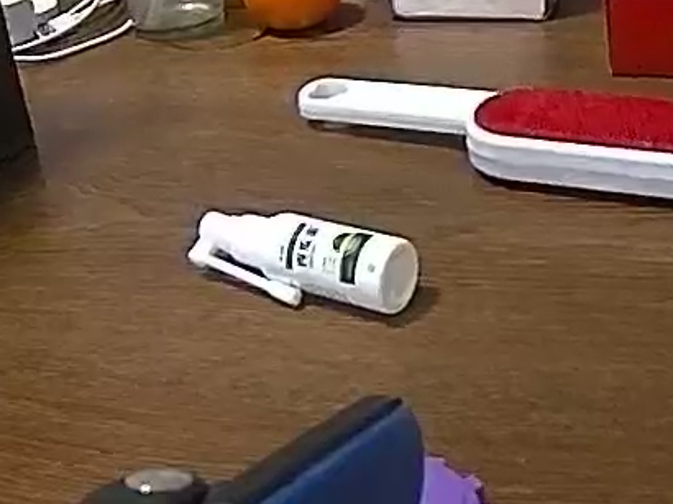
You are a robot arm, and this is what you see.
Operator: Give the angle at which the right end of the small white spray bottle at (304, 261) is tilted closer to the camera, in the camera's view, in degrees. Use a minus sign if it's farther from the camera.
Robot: 37
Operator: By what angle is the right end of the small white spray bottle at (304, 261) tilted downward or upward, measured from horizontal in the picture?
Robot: Down by 12 degrees
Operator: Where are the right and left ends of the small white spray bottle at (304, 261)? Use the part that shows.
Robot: (420, 286) and (189, 235)
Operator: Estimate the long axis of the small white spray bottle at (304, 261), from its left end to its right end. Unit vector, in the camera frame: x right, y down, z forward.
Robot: [0.81, 0.15, -0.57]
